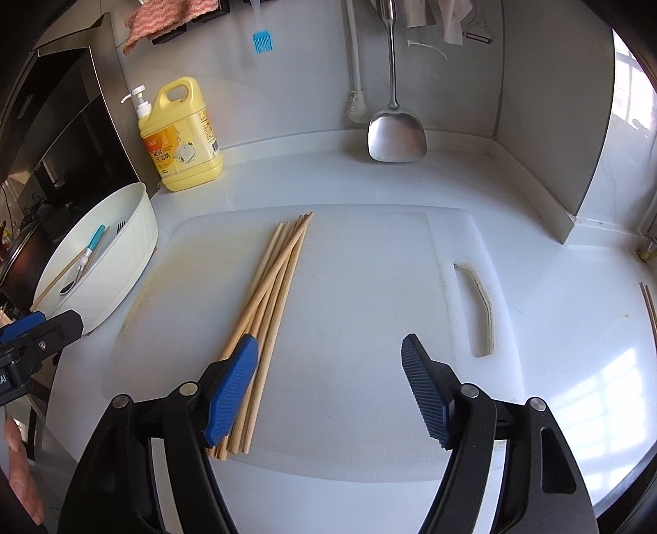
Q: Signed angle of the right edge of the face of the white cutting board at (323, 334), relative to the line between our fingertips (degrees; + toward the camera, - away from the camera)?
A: 6
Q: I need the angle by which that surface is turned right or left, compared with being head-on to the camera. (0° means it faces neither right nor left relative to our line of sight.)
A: Left by 8°.
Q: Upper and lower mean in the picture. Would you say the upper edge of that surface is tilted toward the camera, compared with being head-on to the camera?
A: No.
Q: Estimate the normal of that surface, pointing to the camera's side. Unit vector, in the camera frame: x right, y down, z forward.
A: (-0.11, -0.66, -0.74)
